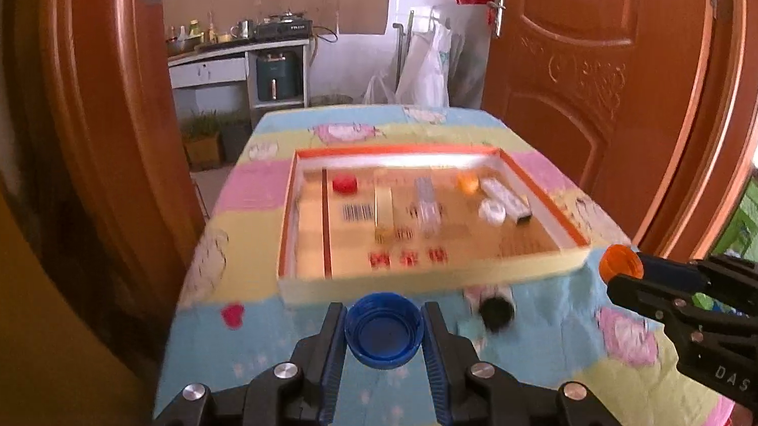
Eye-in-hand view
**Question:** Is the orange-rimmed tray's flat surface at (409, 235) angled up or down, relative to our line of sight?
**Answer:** Up.

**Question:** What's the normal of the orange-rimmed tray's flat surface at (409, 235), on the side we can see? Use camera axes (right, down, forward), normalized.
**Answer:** (0.04, -0.79, -0.61)

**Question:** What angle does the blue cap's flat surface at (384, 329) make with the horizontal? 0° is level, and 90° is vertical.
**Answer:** 30°.

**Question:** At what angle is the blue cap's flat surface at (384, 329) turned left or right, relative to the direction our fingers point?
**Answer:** 5° right.

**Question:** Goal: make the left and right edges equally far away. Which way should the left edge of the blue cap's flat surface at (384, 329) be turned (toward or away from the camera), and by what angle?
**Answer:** Turn it 5° away from the camera.

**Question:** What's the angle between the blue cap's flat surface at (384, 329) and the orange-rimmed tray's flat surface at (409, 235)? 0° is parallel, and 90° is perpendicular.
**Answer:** 28°.

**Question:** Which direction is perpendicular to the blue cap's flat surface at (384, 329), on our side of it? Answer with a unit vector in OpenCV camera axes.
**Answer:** (0.06, -0.41, -0.91)

